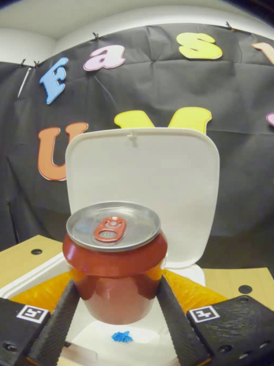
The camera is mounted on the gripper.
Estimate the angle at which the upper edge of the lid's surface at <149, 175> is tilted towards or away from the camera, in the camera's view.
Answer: towards the camera by 6 deg
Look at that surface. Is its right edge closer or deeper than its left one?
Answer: closer
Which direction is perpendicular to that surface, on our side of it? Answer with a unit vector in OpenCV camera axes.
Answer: (-0.27, 0.15, -0.95)
